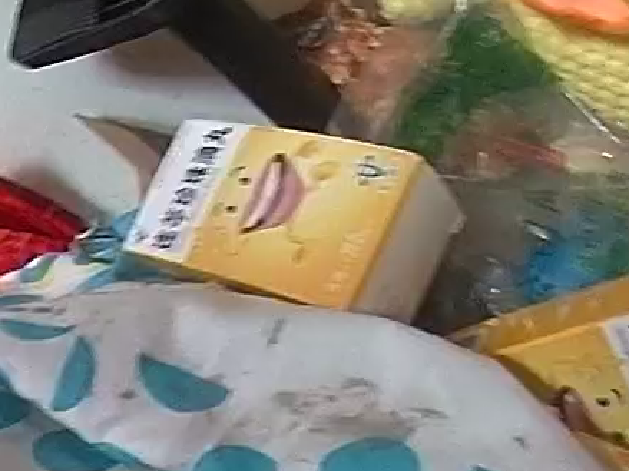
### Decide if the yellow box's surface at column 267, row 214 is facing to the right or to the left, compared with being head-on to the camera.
To the left.

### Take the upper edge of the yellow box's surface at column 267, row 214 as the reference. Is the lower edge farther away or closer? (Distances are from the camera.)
Closer.

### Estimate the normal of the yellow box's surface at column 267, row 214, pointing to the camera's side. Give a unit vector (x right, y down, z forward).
[-0.48, -0.47, -0.74]

